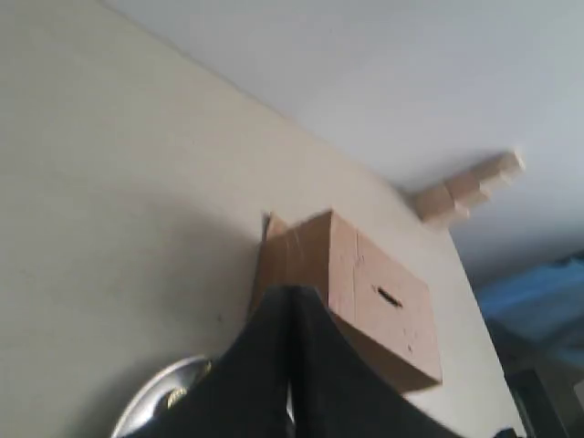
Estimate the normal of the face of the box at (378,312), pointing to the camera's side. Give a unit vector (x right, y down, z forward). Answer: (0.71, -0.44, -0.54)
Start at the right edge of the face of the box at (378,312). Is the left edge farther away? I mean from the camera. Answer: No.
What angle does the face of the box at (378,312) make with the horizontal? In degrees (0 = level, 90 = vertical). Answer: 0 deg.
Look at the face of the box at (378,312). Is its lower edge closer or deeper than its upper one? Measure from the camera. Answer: Closer.
